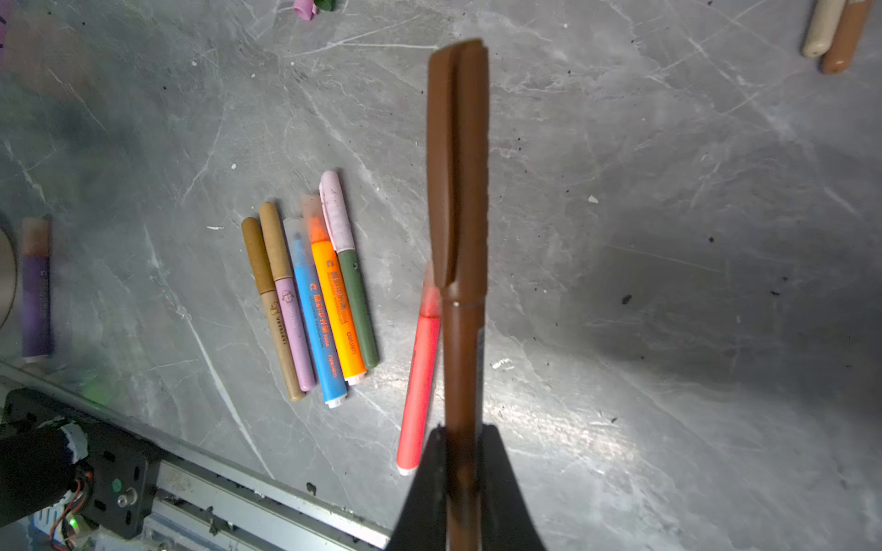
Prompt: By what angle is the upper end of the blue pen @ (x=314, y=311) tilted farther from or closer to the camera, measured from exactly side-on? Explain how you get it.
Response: Ends: upper (x=292, y=217); lower (x=337, y=406)
Axis, lower to upper (right, down, forward): x=-0.30, y=-0.95, z=0.11
Result: farther from the camera by 7°

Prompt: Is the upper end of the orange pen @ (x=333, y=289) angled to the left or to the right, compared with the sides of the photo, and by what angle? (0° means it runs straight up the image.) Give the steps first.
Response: Ends: upper (x=307, y=194); lower (x=359, y=382)
Result: to the left by 15°

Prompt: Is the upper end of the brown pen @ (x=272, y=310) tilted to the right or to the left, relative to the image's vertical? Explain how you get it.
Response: Ends: upper (x=248, y=217); lower (x=297, y=401)
Result: to the left

